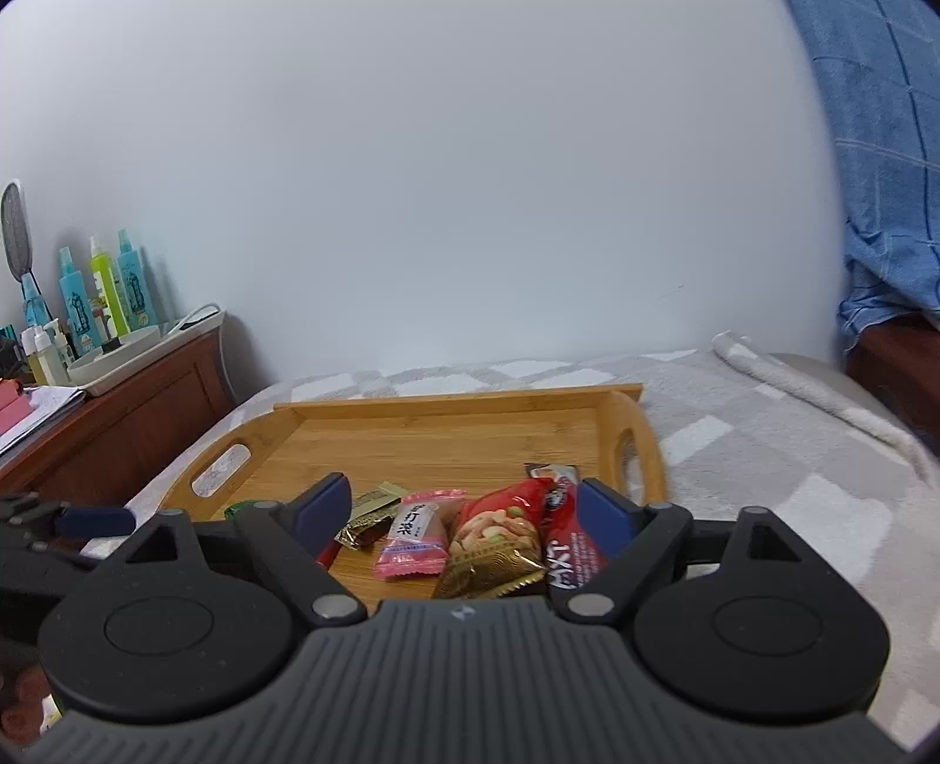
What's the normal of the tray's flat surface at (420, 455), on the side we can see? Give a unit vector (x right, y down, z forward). x=-0.17, y=-0.90, z=-0.41
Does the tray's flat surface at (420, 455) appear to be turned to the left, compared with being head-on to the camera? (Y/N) Y
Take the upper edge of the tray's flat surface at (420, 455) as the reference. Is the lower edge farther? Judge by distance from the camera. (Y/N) N
